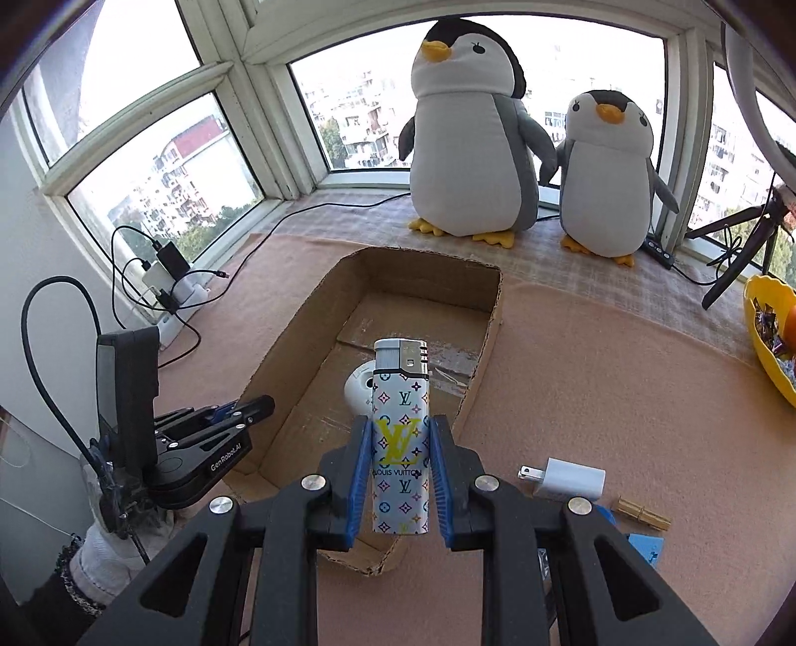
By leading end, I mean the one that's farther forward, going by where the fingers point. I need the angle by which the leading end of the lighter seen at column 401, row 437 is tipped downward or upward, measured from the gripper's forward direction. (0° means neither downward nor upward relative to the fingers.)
61 degrees up.

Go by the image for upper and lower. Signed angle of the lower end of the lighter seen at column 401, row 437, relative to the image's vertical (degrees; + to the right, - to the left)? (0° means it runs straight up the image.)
0

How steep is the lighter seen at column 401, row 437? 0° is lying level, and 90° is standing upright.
21 degrees.

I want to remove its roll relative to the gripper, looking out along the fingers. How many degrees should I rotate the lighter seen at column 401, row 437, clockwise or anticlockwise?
0 degrees.

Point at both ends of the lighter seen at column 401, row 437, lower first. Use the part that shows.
column 401, row 534 and column 401, row 338

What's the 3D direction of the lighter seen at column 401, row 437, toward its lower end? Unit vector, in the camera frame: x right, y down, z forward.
x=0.00, y=0.95, z=-0.32

